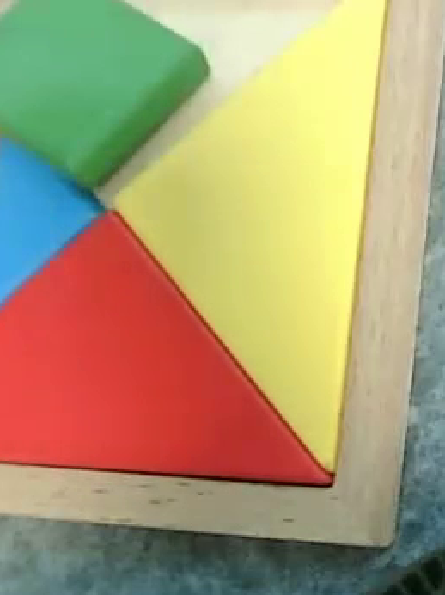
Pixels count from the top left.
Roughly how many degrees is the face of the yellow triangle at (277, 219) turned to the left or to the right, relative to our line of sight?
23 degrees left
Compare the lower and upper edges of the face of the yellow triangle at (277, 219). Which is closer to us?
lower
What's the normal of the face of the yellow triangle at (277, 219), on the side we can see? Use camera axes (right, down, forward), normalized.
x=-0.43, y=-0.28, z=-0.86
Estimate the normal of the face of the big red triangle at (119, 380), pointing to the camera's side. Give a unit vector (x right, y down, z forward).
x=-0.46, y=-0.27, z=-0.85
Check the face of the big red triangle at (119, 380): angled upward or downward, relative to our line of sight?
up
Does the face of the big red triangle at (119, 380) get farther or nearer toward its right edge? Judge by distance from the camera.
nearer
